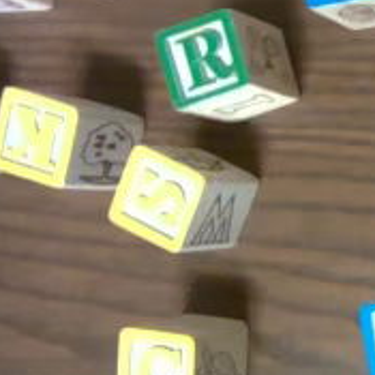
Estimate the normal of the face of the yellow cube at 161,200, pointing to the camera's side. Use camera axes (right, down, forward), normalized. x=-0.62, y=0.00, z=-0.78
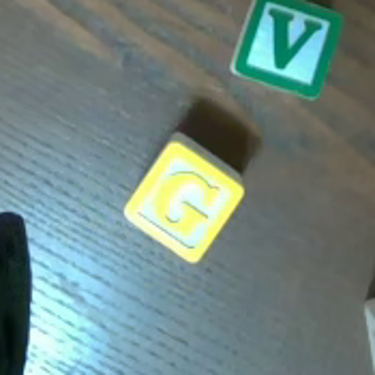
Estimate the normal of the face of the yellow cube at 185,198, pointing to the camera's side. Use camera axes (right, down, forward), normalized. x=-0.02, y=0.16, z=-0.99
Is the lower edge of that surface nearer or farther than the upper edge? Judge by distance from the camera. Farther
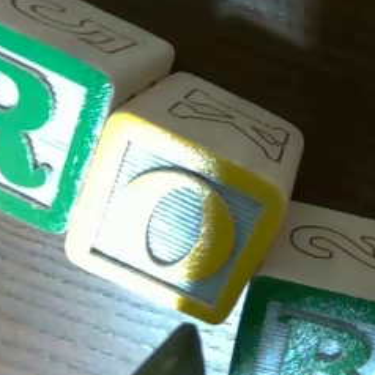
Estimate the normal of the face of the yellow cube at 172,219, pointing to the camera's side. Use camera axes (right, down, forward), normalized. x=-0.27, y=0.39, z=-0.88
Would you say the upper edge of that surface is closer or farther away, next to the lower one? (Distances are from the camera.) Closer
